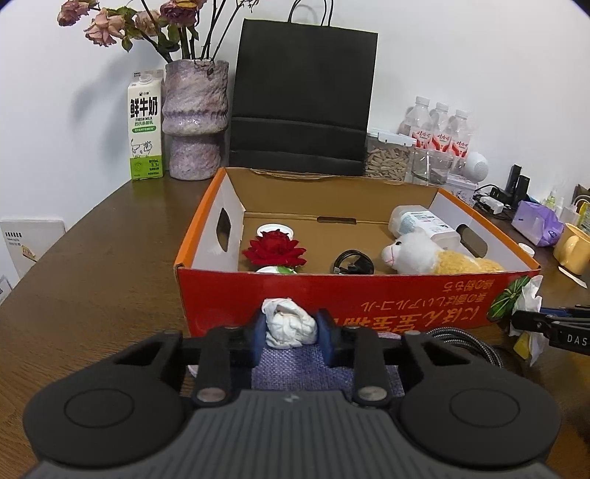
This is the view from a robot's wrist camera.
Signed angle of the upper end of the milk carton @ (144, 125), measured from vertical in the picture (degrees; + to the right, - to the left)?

-3

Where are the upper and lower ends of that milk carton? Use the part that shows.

(143, 72) and (149, 178)

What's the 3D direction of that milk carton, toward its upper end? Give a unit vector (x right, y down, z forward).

x=0.05, y=-0.88, z=-0.47

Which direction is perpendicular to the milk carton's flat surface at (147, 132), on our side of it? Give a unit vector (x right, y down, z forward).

x=0.32, y=0.47, z=-0.83

